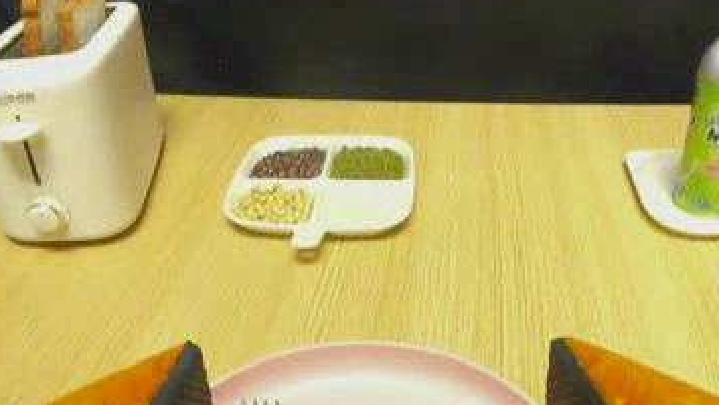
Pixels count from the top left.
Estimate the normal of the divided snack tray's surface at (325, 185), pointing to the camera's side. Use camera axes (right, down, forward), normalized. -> (-0.04, -0.80, -0.60)
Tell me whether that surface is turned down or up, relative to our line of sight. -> up
